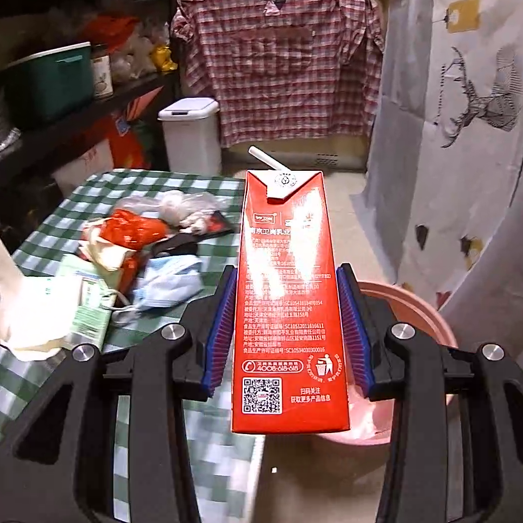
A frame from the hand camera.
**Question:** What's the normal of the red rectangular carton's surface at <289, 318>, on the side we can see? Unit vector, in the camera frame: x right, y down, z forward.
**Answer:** (-0.03, -0.52, -0.85)

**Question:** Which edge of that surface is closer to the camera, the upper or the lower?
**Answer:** the lower edge

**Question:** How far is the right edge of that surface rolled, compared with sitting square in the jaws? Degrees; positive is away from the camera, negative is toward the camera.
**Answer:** 2

